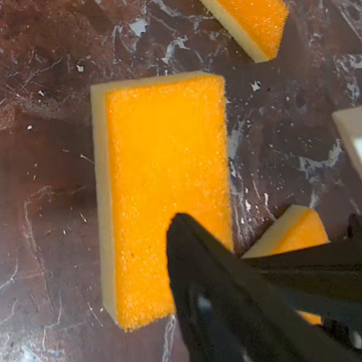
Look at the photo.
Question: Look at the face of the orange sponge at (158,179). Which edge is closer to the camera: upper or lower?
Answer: upper

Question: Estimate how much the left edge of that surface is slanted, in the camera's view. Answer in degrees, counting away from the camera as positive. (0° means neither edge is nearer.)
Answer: -42

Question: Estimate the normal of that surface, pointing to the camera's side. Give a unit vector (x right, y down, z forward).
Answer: x=0.68, y=0.28, z=-0.68

